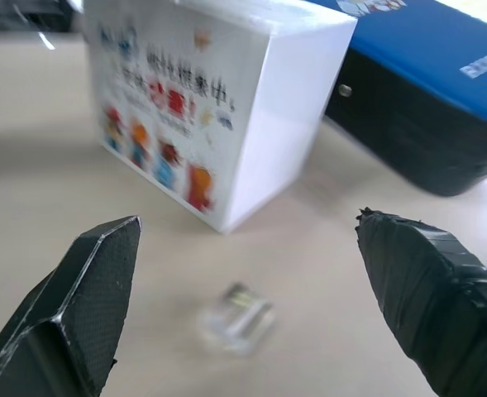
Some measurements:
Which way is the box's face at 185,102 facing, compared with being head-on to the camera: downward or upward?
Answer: Down
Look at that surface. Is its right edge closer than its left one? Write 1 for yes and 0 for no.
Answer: 1
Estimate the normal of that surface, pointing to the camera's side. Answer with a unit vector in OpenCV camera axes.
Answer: (-0.58, 0.38, -0.72)
